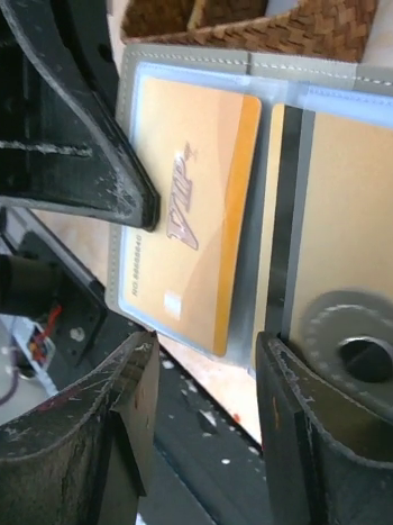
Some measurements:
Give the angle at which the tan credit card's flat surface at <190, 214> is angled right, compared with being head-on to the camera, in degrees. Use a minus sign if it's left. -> -47
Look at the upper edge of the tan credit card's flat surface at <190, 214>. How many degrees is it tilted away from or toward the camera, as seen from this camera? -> Toward the camera by 7°.
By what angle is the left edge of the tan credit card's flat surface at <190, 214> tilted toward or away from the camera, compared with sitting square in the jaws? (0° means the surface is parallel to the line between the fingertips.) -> Away from the camera by 45°.
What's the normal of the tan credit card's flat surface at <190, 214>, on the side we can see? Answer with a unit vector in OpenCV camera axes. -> [-0.72, 0.15, -0.67]
